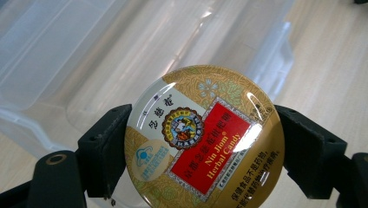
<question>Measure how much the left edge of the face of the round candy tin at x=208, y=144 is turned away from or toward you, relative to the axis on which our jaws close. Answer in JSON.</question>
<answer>{"direction": "away", "degrees": 2}</answer>
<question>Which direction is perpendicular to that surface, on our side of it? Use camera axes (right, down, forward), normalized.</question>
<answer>[-0.03, -0.06, -1.00]</answer>
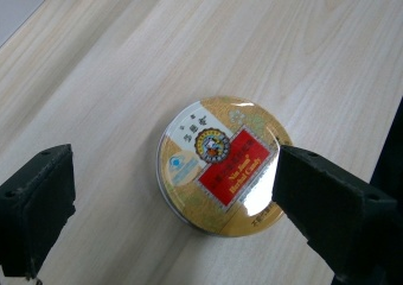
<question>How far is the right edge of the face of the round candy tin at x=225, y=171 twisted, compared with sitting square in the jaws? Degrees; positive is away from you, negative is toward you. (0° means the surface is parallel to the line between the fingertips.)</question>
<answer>4</answer>
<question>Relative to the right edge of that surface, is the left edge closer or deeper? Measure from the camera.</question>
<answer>Closer</answer>
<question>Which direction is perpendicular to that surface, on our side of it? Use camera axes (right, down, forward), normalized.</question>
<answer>[0.25, -0.25, -0.94]</answer>
